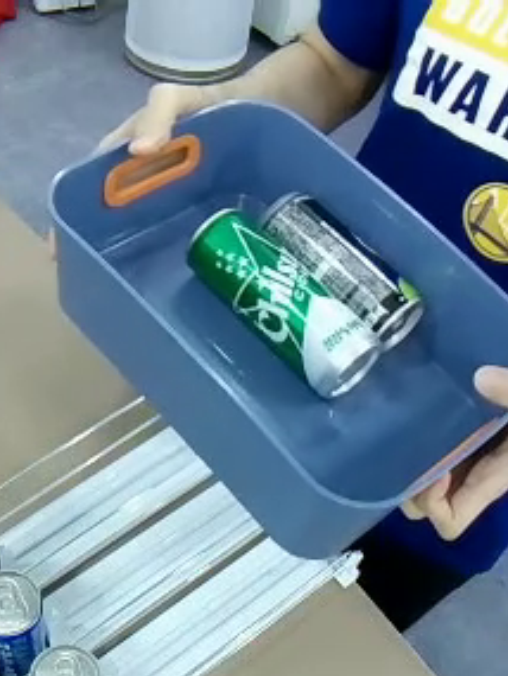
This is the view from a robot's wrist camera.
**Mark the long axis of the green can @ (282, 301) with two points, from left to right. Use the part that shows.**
(200, 227) and (362, 378)

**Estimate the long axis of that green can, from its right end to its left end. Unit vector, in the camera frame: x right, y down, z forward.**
x=-0.67, y=-0.65, z=0.35

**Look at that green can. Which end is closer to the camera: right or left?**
the right end

